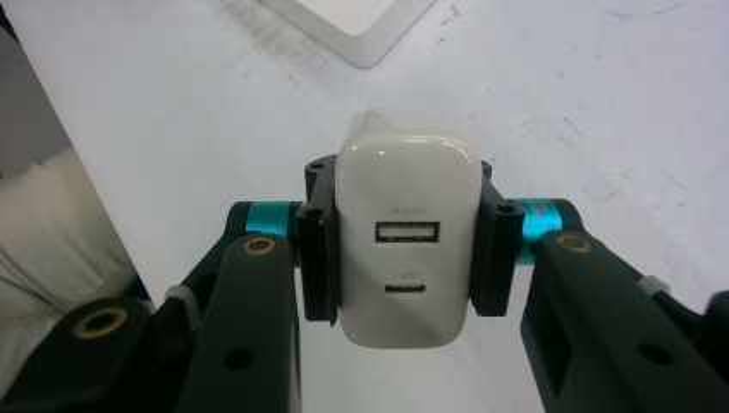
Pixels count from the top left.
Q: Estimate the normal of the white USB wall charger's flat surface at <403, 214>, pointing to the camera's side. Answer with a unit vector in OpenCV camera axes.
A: x=-0.05, y=0.39, z=-0.92
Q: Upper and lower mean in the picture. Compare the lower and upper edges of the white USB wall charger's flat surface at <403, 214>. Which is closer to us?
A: The upper edge.
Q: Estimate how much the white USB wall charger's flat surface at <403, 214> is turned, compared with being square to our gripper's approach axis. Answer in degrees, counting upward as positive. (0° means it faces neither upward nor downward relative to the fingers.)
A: -5
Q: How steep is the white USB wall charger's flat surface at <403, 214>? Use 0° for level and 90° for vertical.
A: 39 degrees.
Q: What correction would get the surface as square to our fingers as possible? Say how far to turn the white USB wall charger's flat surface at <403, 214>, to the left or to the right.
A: Turn it to the right by 3 degrees.
